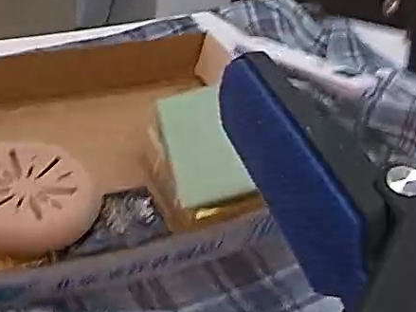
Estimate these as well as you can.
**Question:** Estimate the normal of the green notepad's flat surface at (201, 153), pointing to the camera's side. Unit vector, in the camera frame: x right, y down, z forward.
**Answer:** x=-0.03, y=-0.63, z=-0.78

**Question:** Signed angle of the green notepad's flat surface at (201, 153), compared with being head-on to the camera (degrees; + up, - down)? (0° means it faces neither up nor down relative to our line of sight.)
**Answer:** 39

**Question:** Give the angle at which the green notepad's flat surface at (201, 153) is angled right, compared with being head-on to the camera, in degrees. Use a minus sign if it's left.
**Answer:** -3

